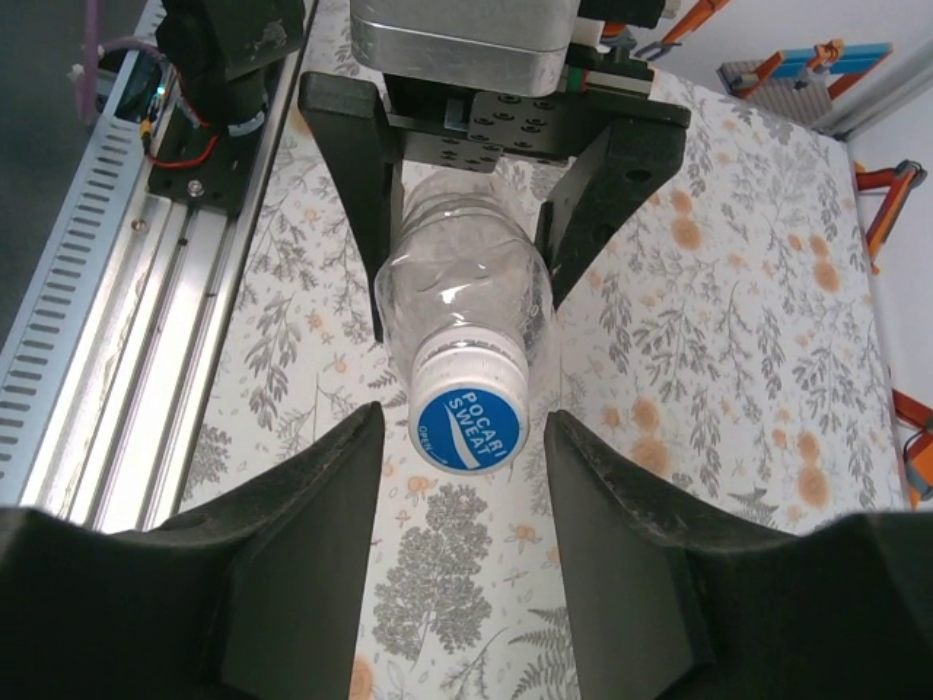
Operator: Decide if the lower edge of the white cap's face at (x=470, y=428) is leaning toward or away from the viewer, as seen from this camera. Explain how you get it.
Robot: Normal (right, down, forward): [0.03, 0.43, -0.90]
Result: away
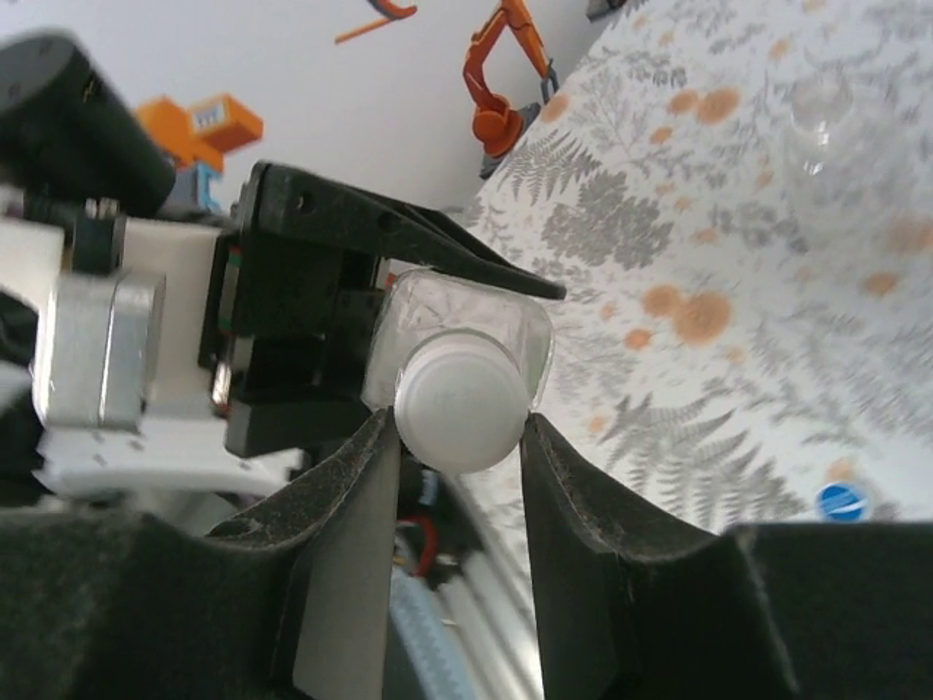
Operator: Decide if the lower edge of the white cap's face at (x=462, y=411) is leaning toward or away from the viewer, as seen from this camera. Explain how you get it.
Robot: Normal (right, down, forward): [0.07, 0.10, -0.99]
Result: away
